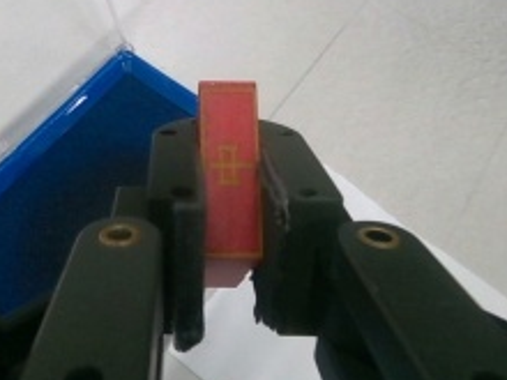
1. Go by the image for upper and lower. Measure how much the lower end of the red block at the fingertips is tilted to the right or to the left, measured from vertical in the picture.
4° right
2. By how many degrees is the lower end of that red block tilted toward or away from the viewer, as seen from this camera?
13° toward
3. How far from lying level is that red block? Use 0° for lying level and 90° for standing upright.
14°
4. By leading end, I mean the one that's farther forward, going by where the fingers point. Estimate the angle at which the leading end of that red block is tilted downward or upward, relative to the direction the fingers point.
62° up
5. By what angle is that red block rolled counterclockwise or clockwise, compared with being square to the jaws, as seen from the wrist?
4° CCW
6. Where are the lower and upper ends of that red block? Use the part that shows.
(240,284) and (225,80)
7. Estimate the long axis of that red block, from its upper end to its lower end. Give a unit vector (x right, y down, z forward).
(0.08, 0.97, -0.21)
